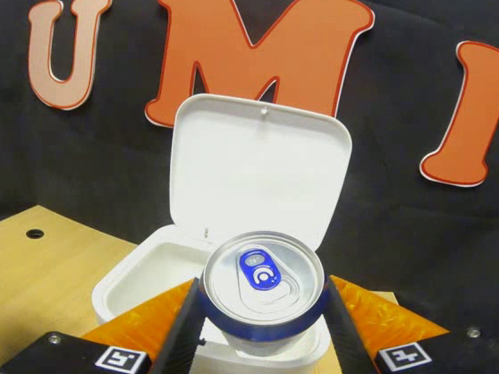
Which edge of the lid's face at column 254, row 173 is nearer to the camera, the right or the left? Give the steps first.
Normal (right, down, forward): x=-0.22, y=0.35, z=-0.91
Result: The right edge.
